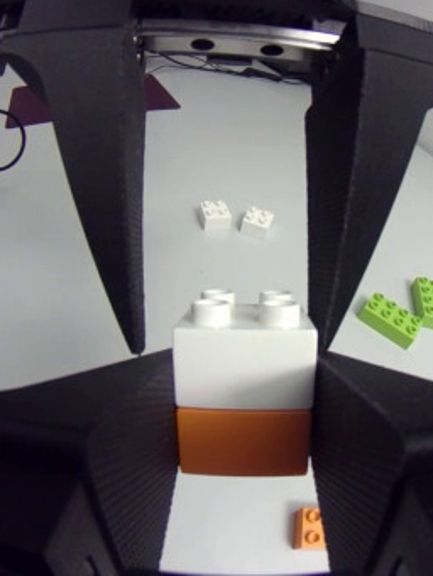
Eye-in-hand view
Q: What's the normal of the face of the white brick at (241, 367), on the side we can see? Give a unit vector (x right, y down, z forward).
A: (-0.08, 0.11, -0.99)
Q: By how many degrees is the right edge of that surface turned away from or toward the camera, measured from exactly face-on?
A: 1 degree toward
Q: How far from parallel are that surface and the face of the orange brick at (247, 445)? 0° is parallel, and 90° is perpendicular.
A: 4 degrees
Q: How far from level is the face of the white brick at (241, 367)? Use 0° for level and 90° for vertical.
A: 50 degrees
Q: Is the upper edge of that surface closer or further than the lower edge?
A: closer
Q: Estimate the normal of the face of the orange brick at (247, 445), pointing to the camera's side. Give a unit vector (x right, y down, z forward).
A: (-0.08, 0.18, -0.98)
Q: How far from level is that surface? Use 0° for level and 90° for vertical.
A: 54 degrees
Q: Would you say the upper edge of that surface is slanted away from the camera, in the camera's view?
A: no
